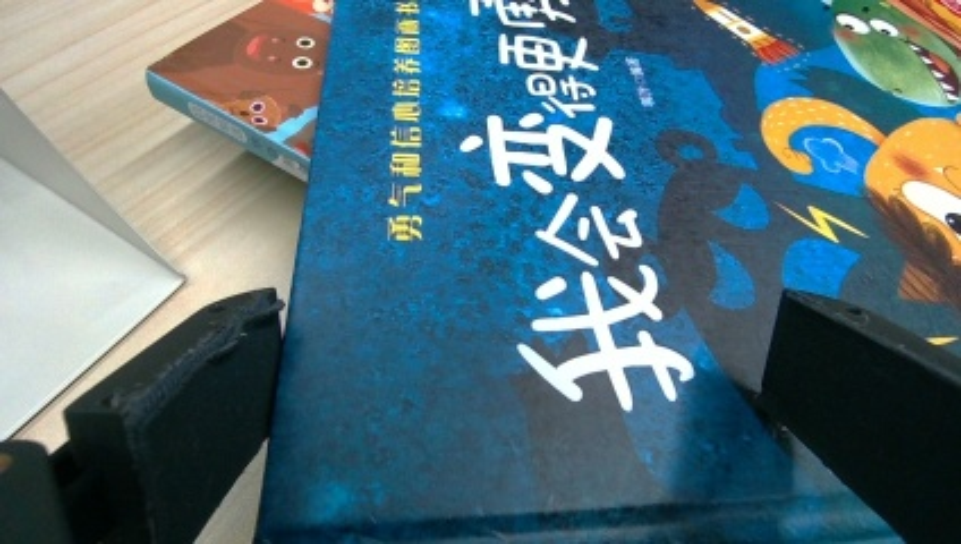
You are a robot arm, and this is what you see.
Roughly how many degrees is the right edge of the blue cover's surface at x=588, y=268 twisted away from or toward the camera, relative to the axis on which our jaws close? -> away by 7°
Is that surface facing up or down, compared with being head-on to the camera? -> up
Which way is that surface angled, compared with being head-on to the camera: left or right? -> right
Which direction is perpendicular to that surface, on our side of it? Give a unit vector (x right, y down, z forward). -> x=0.11, y=-0.54, z=-0.84
